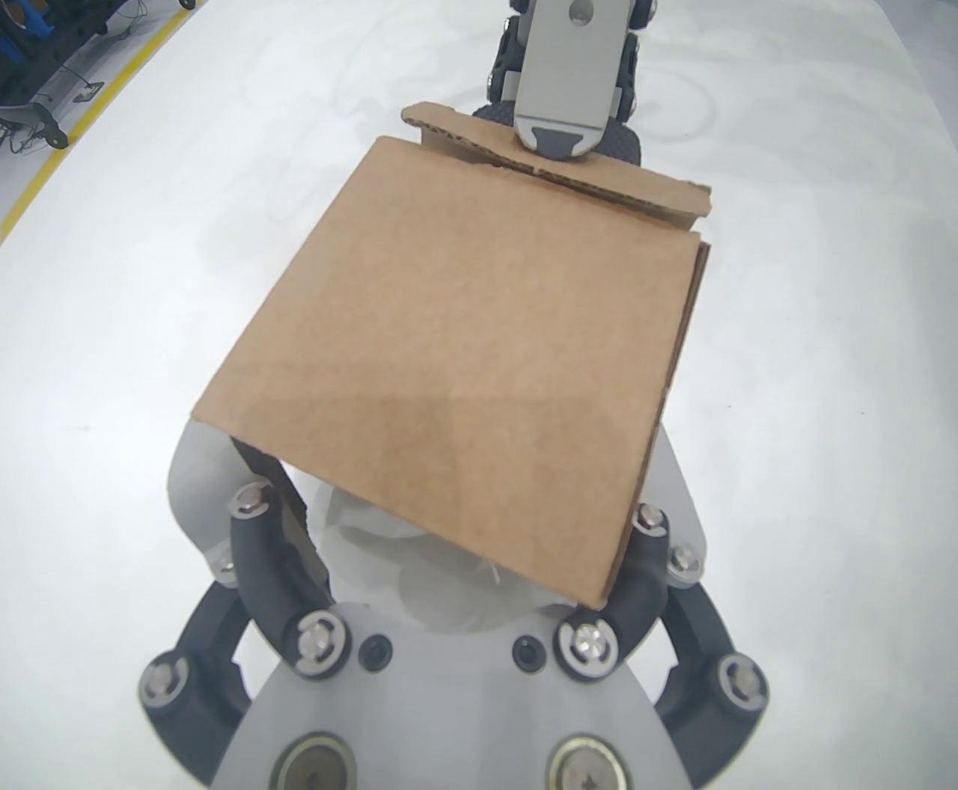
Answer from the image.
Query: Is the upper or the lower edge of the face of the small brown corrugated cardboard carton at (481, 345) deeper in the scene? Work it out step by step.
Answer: Normal (right, down, forward): (0.06, -0.36, -0.93)
Result: Upper
